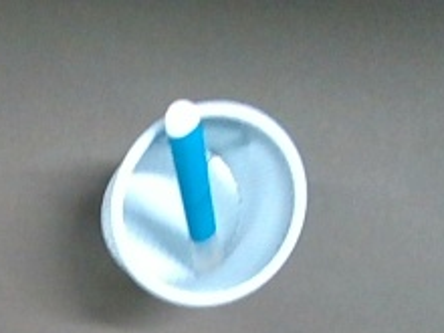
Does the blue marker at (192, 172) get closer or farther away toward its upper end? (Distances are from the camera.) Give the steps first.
Ends: upper (179, 100); lower (205, 240)
Axis, lower to upper (right, down, forward): [-0.11, -0.60, -0.79]
Result: closer
